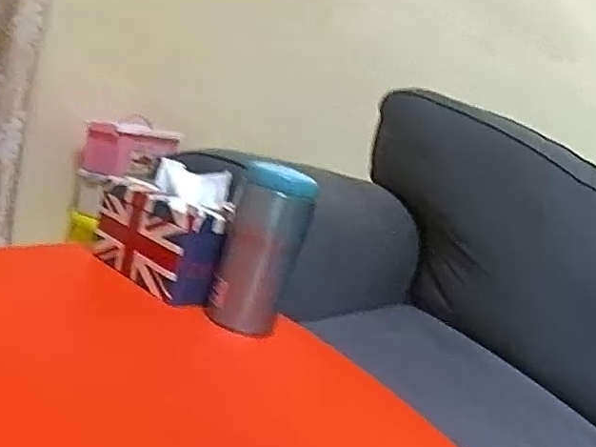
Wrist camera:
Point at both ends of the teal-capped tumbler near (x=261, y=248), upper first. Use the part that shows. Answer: (x=284, y=165) and (x=237, y=332)
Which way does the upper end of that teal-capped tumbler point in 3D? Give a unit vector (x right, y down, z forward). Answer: (0.29, -0.94, -0.15)
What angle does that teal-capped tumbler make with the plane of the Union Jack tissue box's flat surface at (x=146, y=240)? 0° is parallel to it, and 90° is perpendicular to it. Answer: 0 degrees
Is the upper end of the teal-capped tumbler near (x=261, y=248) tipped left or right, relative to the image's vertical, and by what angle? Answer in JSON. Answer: {"direction": "right", "degrees": 16}
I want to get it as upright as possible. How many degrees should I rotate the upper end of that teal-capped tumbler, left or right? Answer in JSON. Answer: {"turn": "right", "degrees": 1}
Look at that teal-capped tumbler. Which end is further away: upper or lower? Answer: the lower end
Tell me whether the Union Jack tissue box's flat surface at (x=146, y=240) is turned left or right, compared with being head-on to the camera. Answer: left
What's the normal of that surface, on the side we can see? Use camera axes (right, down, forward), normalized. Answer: (-0.68, -0.09, -0.73)
